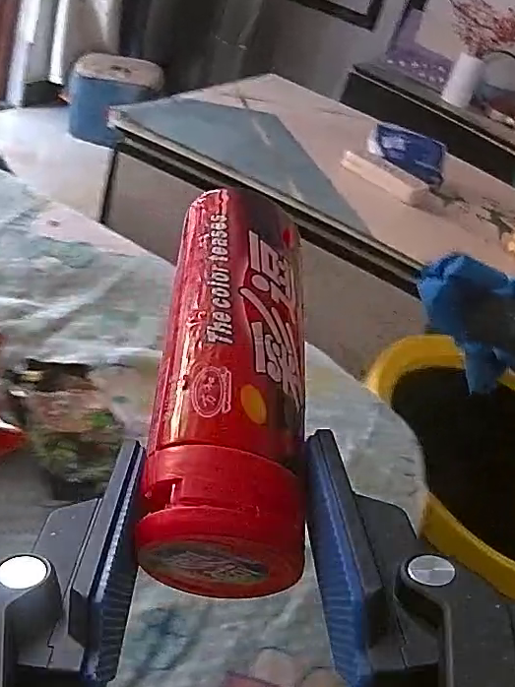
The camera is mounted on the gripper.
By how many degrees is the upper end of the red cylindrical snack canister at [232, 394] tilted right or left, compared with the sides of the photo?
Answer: right by 3 degrees
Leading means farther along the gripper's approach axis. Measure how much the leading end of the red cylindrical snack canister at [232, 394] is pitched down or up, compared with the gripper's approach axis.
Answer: up by 34 degrees
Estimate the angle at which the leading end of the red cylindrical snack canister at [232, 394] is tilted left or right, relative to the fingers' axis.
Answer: right by 4 degrees
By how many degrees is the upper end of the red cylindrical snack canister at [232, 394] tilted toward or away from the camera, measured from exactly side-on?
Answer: away by 38 degrees
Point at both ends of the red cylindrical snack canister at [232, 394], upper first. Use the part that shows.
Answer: [240, 189] and [222, 599]
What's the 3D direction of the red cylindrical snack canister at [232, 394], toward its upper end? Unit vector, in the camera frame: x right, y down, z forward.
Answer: x=0.01, y=-0.78, z=0.62
